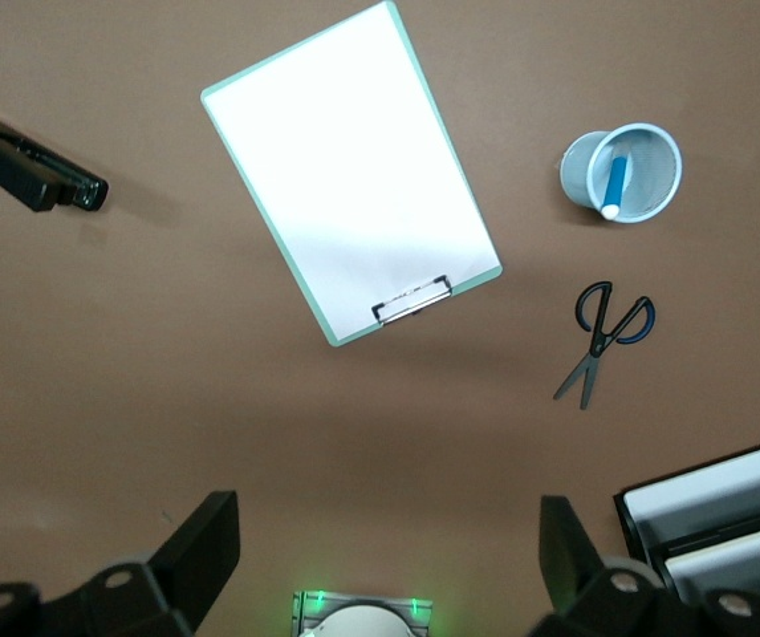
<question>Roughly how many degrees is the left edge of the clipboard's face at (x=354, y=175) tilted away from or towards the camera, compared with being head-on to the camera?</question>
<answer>Away by 6°.</answer>
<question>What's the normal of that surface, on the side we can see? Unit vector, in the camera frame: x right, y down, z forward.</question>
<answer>(-0.06, 0.27, -0.96)</answer>
